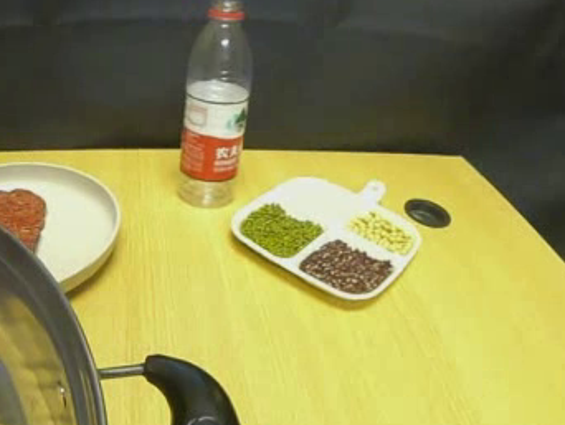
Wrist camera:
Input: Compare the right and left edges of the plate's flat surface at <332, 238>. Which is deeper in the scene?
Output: Right.
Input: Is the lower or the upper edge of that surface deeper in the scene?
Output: Upper.
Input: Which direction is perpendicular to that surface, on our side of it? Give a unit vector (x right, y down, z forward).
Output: (0.15, -0.79, -0.60)
